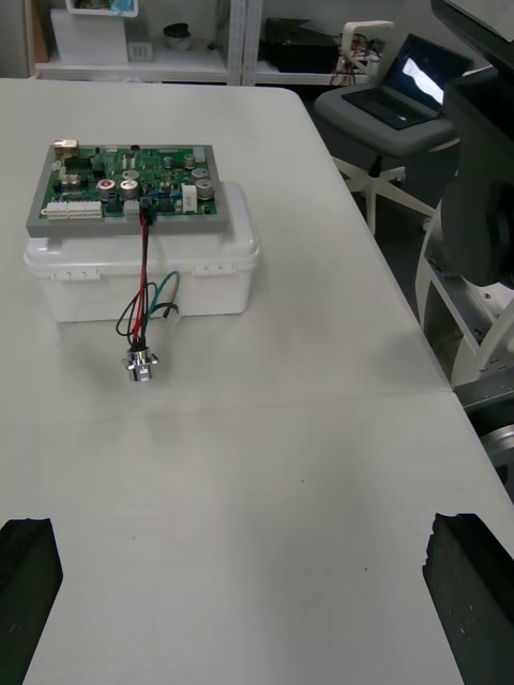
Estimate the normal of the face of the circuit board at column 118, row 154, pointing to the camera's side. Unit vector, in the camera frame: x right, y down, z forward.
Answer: x=0.08, y=-0.63, z=-0.77
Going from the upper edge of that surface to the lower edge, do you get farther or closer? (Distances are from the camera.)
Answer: Closer.
